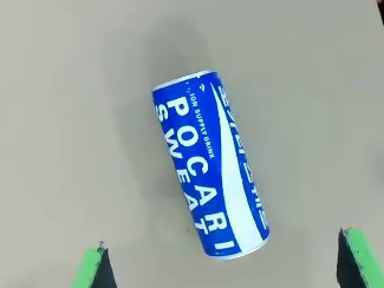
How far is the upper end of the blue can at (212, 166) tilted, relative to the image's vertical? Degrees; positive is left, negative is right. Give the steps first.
Ends: upper (184, 76); lower (241, 255)
Result: 18

